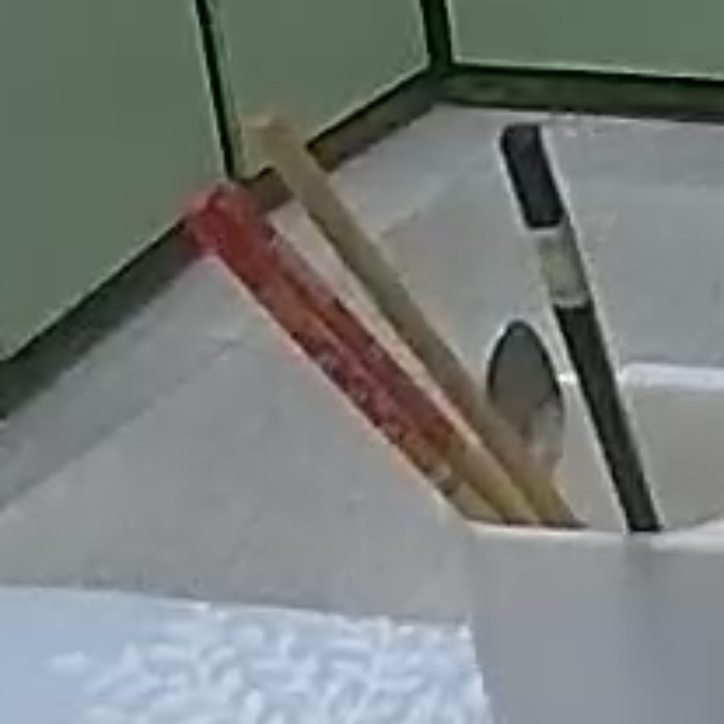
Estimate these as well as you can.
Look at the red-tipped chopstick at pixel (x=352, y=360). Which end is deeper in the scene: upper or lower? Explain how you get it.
Ends: lower (x=504, y=527); upper (x=201, y=193)
Axis, upper to lower (right, down, forward): x=0.58, y=0.64, z=0.51
Result: the lower end

